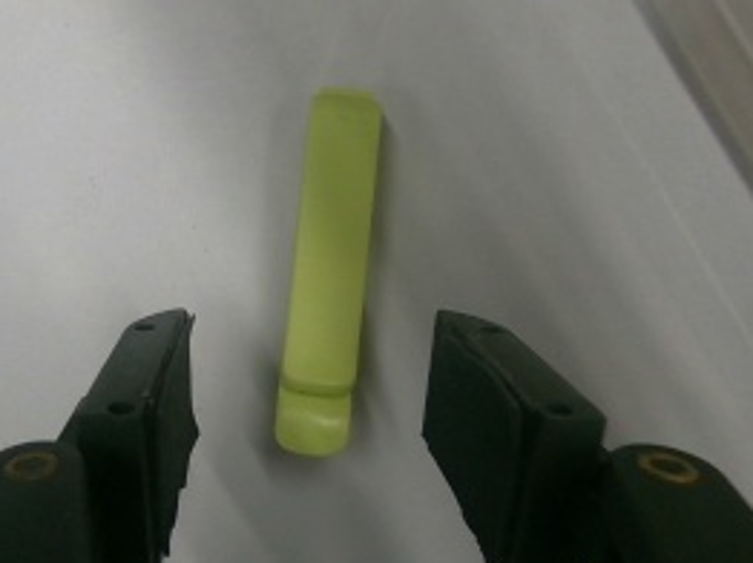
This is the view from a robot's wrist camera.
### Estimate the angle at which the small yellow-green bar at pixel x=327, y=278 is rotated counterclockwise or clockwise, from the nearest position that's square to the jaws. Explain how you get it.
Ends: upper x=348, y=90; lower x=307, y=455
Axis, lower to upper (right, down, forward): [0.09, -0.98, 0.18]
Fingers: [-0.18, -0.21, 0.96]
Result: 7° clockwise

